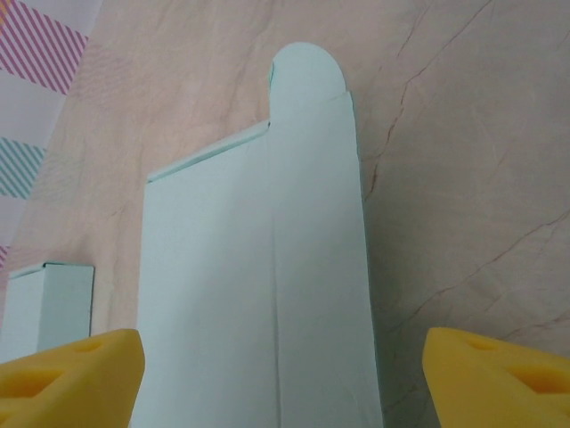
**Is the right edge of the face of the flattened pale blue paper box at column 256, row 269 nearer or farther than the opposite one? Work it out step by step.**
Normal (right, down, forward): x=-0.61, y=-0.15, z=-0.77
Result: nearer

